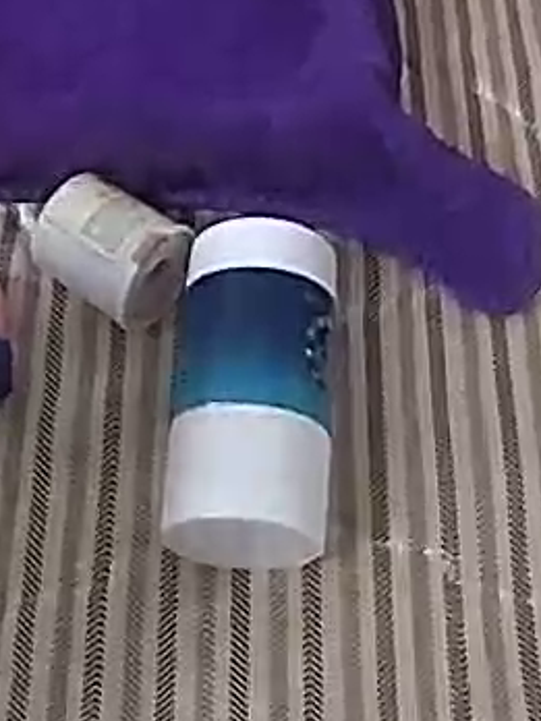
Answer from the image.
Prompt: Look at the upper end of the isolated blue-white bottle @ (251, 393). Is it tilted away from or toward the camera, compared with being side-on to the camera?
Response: away

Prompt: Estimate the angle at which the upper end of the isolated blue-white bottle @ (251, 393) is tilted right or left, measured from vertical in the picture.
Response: right by 3 deg

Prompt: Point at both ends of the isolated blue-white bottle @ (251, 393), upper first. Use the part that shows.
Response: (261, 217) and (242, 568)

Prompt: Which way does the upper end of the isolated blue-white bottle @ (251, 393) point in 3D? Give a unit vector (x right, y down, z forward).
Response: (0.04, -0.90, 0.44)

